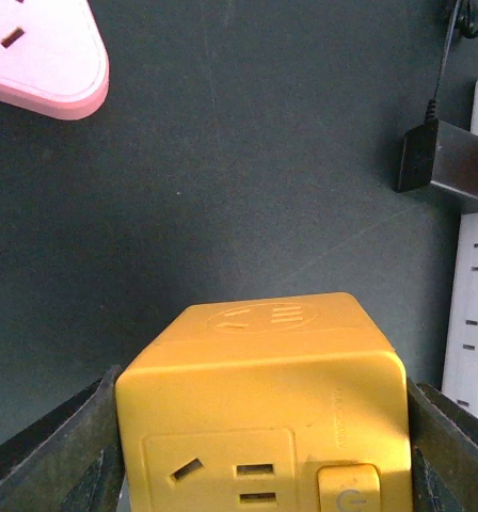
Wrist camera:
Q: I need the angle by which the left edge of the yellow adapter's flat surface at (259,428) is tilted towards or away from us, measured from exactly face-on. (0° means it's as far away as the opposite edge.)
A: 2° away from us.
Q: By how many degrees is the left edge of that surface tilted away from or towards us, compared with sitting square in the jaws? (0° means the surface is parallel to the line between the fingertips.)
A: 1° away from us.
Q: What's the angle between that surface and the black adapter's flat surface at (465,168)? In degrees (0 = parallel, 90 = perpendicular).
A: 24°.
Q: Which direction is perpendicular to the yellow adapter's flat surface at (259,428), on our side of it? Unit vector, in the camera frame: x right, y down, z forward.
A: (-0.09, -0.02, -1.00)
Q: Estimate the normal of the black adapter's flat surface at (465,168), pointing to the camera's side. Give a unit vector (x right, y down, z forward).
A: (0.33, -0.03, -0.94)
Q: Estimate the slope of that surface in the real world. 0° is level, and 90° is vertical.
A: 3°.
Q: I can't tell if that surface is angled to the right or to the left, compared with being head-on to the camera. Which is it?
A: To the right.
